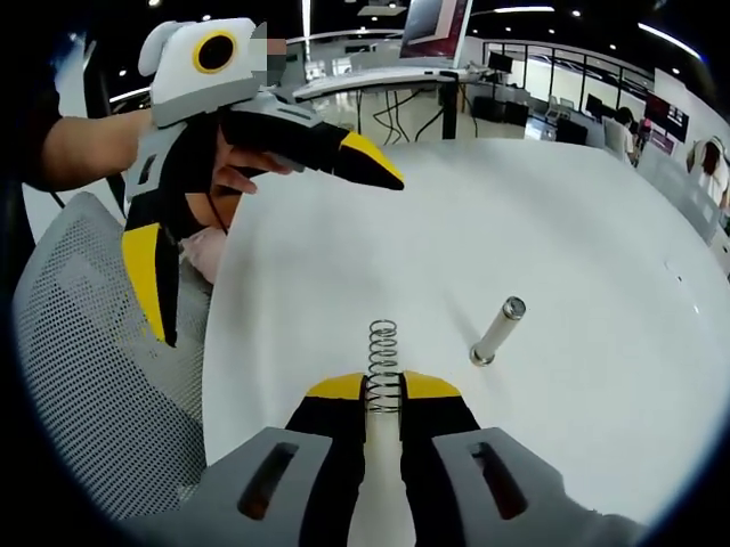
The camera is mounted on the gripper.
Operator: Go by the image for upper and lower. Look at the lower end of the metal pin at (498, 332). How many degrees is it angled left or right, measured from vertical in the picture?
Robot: Left by 36°
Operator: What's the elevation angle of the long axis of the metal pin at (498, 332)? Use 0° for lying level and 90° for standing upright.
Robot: 89°
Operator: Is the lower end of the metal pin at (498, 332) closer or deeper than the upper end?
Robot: Deeper
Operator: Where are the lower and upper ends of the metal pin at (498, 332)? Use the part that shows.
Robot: (474, 363) and (520, 299)
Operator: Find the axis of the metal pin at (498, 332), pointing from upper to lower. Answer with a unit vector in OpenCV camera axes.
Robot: x=0.10, y=0.66, z=0.75
